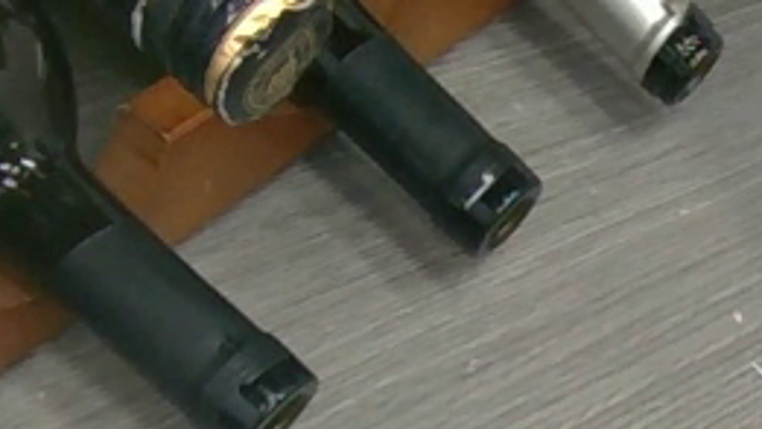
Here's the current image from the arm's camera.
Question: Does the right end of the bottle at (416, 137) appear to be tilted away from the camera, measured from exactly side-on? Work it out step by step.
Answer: Ends: right (518, 223); left (305, 42)
Axis, left to right (right, down, forward): x=0.74, y=0.59, z=-0.32
Result: No.

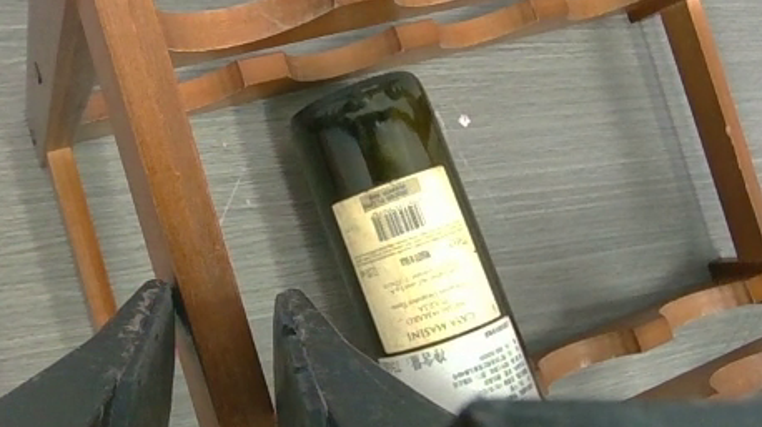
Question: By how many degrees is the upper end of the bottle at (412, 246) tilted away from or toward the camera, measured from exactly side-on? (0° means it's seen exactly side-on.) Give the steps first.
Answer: Ends: upper (356, 82); lower (470, 418)
Axis, lower to upper (right, down, forward): x=-0.31, y=-0.95, z=0.00
Result: Toward the camera by 3 deg.

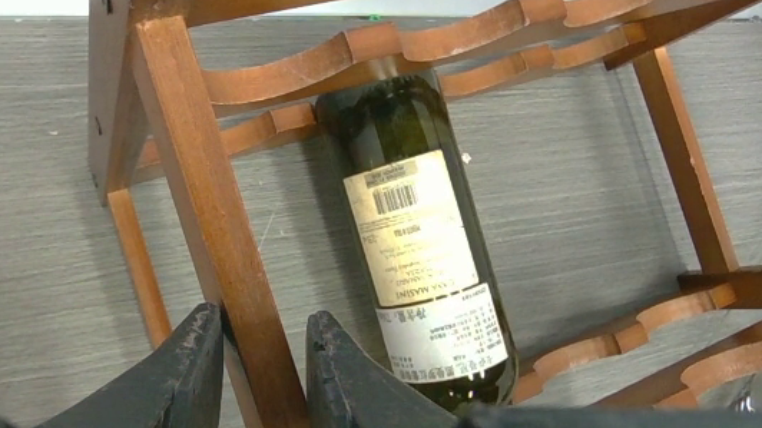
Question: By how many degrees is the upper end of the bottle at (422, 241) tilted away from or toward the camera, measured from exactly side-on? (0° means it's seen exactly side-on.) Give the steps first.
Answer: Ends: upper (379, 75); lower (466, 412)
Axis, lower to upper (right, down, forward): x=-0.25, y=-0.97, z=-0.03
Result: Toward the camera by 5 deg.

